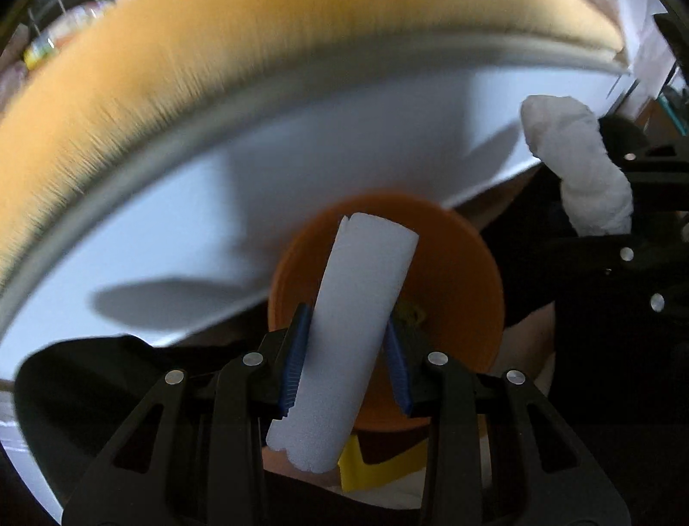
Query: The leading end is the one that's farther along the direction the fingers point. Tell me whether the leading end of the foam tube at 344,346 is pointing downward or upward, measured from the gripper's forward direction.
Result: upward
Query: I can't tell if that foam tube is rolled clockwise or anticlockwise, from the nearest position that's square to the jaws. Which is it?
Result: clockwise
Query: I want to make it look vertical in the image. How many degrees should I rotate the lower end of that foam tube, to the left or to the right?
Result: turn it to the right by 18 degrees
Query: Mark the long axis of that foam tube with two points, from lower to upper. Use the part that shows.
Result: 301,470 and 383,218
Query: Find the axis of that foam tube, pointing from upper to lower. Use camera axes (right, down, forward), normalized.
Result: (-0.30, 0.95, -0.12)
